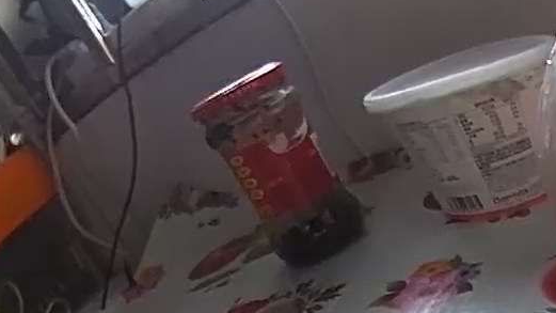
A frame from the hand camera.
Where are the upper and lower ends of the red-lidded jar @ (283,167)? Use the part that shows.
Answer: (230,83) and (336,253)
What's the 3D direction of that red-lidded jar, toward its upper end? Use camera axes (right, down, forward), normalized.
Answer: x=-0.51, y=-0.85, z=-0.15
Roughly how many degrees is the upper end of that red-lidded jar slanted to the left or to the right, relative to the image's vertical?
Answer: 32° left
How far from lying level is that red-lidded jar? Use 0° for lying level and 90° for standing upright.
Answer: 89°
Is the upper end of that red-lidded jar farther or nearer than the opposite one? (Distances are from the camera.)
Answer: Nearer
